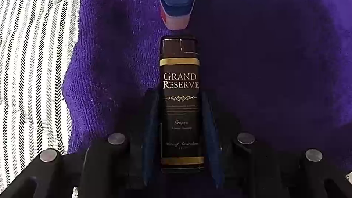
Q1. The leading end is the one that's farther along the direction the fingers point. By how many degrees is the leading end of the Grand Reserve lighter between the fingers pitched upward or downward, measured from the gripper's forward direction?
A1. up by 50°

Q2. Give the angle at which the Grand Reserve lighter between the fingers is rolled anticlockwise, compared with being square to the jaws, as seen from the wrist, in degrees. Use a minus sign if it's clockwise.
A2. 6

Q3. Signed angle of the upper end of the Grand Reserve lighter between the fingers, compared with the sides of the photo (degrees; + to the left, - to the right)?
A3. 4

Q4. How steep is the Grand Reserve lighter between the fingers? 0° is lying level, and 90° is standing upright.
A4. 1°

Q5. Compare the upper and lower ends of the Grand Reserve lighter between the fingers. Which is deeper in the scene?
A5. upper

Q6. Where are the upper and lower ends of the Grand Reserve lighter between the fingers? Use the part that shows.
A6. (175, 34) and (186, 172)

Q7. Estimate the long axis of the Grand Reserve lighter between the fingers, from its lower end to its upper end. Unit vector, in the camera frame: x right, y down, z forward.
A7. (-0.07, -0.98, 0.17)

